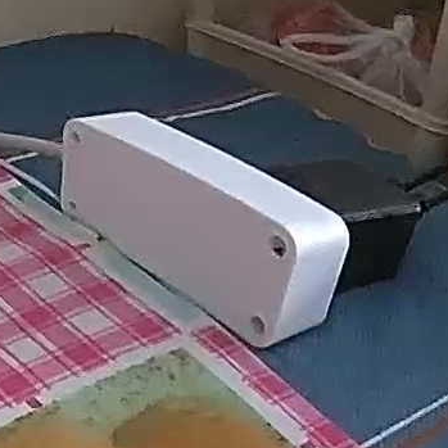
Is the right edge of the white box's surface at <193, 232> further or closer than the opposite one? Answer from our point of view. Closer.
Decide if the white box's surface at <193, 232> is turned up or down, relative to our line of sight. Down.
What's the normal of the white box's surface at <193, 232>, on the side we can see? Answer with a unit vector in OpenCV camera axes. x=-0.69, y=0.17, z=-0.71
